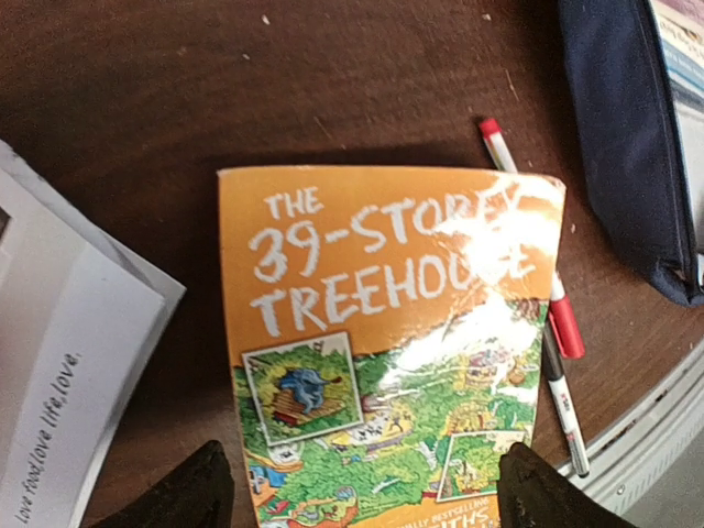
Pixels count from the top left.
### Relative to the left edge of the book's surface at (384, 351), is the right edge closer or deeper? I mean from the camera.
deeper

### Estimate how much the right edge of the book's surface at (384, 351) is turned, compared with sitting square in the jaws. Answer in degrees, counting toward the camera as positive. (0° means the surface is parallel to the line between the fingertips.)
-15

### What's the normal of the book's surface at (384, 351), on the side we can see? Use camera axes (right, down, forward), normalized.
x=0.22, y=0.07, z=-0.97

